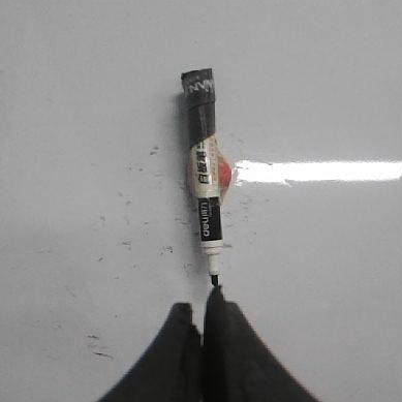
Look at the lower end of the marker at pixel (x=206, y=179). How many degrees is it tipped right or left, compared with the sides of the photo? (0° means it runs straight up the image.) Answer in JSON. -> {"direction": "right", "degrees": 4}
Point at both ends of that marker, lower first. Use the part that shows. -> (x=214, y=285) and (x=198, y=69)
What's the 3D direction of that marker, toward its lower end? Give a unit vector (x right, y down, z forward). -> (0.08, 1.00, 0.02)
